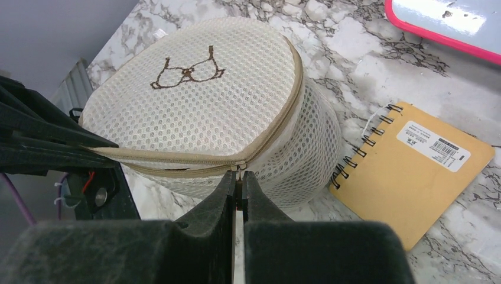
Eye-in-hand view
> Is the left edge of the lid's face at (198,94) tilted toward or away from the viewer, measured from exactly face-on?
away from the viewer
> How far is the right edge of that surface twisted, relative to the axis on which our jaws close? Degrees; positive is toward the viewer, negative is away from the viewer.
11
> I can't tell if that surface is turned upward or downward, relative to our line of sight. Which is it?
upward
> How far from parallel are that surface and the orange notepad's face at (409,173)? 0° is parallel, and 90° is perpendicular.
24 degrees
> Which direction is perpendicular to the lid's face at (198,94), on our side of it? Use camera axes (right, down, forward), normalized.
(-0.19, -0.53, -0.83)
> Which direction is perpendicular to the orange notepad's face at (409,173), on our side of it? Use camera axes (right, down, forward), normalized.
(-0.48, -0.23, -0.85)
